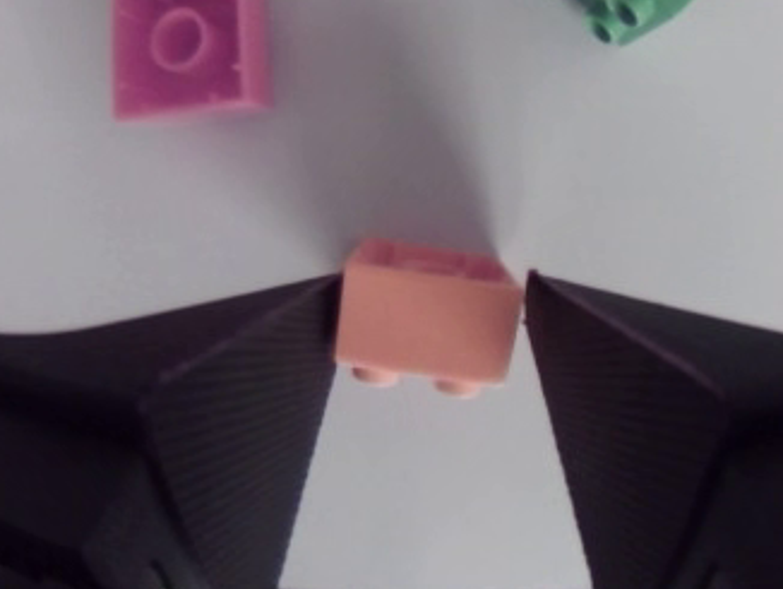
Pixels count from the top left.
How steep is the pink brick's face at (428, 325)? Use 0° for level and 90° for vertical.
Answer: 1 degree
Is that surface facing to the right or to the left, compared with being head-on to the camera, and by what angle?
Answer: 1 degree left
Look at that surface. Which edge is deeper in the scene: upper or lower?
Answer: lower
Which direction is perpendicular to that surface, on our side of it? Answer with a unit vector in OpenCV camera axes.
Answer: (-0.08, 0.25, -0.97)
